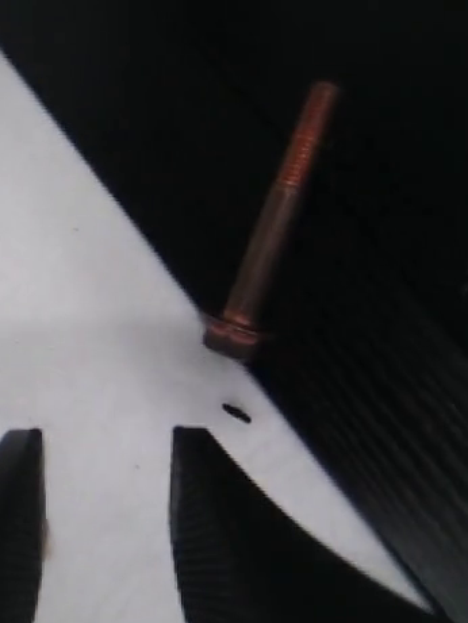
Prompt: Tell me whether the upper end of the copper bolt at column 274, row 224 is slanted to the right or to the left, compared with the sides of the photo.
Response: To the right.

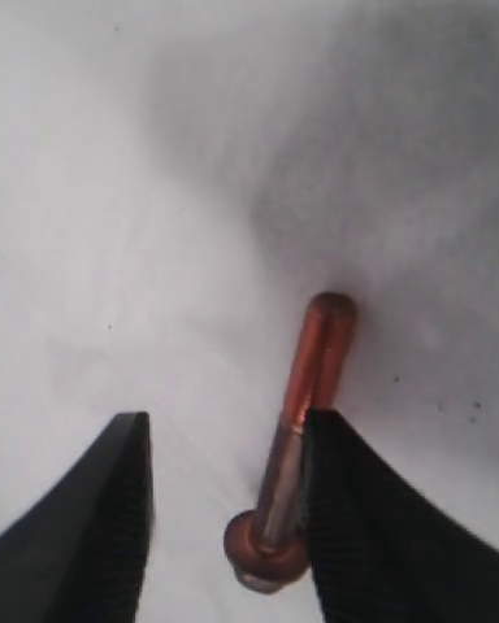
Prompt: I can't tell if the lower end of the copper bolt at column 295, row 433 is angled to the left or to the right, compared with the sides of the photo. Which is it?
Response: To the left.

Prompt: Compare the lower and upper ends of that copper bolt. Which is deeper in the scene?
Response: The lower end.

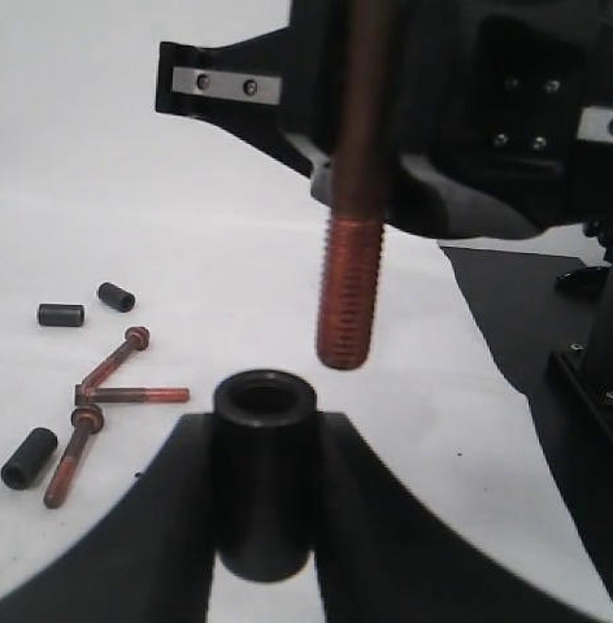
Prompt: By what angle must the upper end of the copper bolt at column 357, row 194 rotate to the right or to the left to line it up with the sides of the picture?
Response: Turn it 5 degrees to the left.

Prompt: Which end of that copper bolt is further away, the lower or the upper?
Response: The lower end.

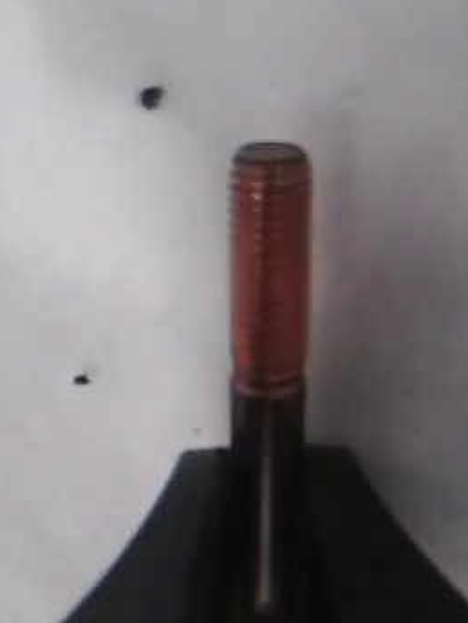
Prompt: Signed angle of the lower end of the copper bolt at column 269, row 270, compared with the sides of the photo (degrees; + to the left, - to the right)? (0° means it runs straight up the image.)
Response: 0

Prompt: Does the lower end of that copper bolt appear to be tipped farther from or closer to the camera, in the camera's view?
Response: Farther from the camera.

